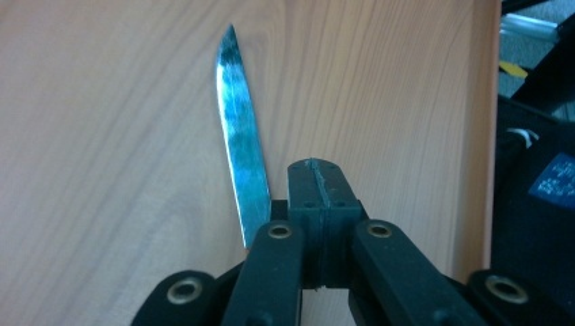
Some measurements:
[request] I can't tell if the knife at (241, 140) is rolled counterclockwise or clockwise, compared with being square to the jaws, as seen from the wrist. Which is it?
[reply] Counterclockwise
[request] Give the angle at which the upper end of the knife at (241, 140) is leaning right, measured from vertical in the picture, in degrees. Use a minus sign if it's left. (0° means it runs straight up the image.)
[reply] -10
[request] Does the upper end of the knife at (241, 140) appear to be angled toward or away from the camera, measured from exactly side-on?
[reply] Away from the camera
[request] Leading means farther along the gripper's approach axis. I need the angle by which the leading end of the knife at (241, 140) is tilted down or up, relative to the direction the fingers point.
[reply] 52 degrees up
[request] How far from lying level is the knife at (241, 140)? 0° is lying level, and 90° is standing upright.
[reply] 0 degrees
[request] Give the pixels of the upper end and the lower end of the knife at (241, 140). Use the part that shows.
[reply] (222, 27) and (259, 245)
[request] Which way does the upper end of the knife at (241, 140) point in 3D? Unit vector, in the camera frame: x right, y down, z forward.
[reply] (-0.20, -0.92, 0.33)
